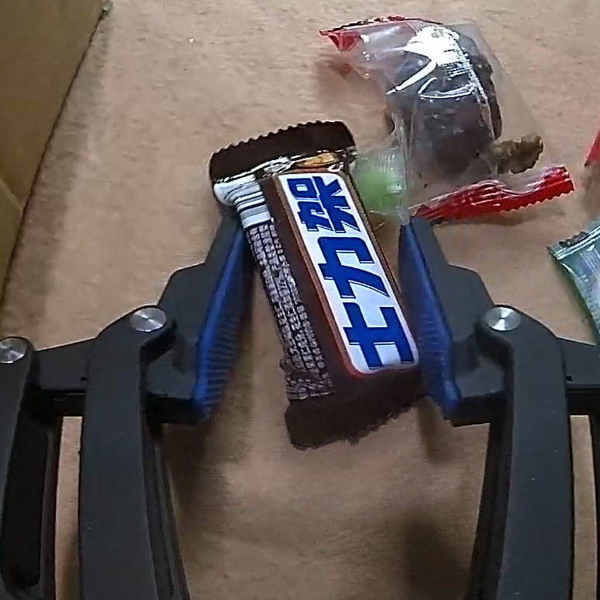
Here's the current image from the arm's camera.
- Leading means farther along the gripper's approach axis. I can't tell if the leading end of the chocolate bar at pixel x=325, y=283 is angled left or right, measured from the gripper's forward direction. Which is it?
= left
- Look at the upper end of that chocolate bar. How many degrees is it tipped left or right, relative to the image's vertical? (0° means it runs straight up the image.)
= 17 degrees left
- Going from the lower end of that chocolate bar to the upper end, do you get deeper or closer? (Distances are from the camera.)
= deeper
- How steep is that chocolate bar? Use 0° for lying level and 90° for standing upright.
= 1 degree
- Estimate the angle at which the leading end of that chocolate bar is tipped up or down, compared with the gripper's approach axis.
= 38 degrees up
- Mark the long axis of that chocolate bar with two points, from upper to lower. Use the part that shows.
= x=281, y=130 and x=373, y=433
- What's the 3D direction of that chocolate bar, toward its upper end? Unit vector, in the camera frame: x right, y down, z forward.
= x=-0.25, y=-0.94, z=0.23
